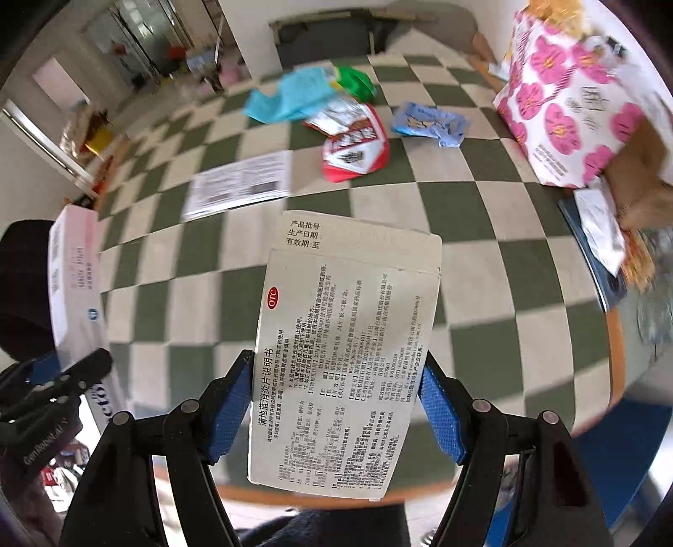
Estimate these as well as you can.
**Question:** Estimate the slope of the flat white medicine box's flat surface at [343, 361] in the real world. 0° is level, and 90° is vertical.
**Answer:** 17 degrees

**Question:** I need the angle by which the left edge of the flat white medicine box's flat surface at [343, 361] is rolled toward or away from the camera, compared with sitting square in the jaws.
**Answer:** Toward by 1 degree

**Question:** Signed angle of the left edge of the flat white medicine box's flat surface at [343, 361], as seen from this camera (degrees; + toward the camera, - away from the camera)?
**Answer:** 3

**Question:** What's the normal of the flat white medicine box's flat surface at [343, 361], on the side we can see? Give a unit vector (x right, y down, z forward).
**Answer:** [0.02, -0.10, -0.99]

